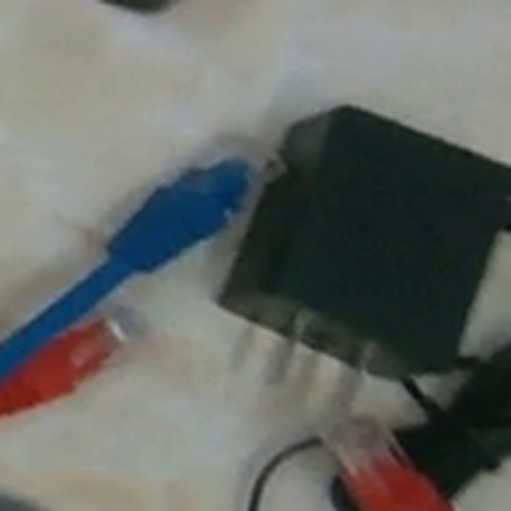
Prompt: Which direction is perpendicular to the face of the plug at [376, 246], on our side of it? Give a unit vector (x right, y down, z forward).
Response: (0.43, -0.11, -0.90)

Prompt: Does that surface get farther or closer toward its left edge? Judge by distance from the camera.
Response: closer

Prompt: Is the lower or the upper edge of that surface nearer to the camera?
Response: the lower edge

